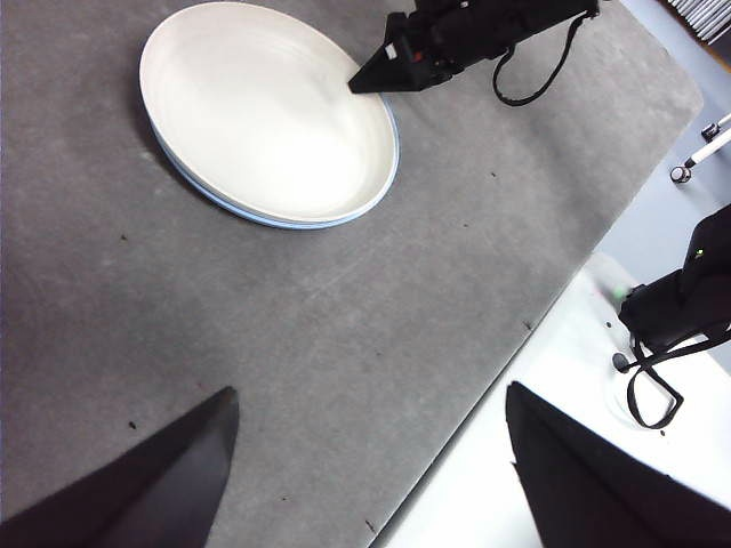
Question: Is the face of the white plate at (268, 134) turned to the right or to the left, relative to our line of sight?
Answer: To the right.

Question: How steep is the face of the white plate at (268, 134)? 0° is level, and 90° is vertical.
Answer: 2°.

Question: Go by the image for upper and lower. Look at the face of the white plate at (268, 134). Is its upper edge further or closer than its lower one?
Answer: Further.

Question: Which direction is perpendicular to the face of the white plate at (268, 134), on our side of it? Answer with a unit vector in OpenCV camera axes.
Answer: [0.42, -0.41, -0.81]

